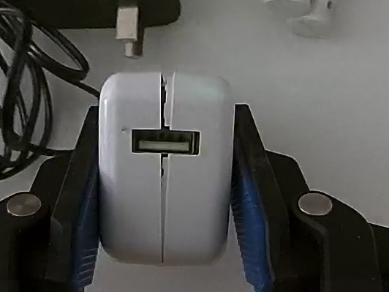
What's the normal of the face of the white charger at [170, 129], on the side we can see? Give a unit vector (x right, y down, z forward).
(0.00, -0.04, -1.00)
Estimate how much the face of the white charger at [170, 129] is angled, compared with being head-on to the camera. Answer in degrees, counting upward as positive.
4
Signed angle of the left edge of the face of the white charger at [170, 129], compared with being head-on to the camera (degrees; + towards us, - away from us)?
-3
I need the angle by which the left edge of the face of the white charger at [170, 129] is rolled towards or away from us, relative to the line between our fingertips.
4° away
